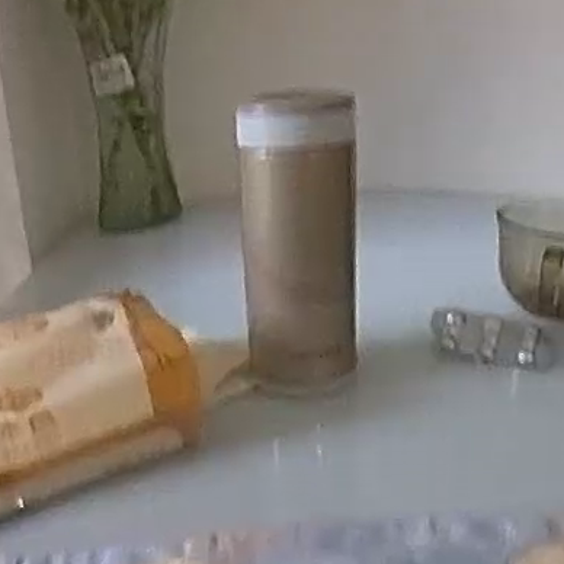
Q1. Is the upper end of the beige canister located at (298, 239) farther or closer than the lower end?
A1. closer

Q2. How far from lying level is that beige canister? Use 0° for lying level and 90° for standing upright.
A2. 89 degrees

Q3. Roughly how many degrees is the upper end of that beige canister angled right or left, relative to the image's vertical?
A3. 2 degrees left

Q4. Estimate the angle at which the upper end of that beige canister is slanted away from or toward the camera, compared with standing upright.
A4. 0 degrees

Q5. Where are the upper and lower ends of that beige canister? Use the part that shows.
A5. (294, 90) and (304, 390)

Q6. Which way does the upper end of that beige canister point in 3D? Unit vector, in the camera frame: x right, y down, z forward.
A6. [-0.06, -0.94, -0.33]

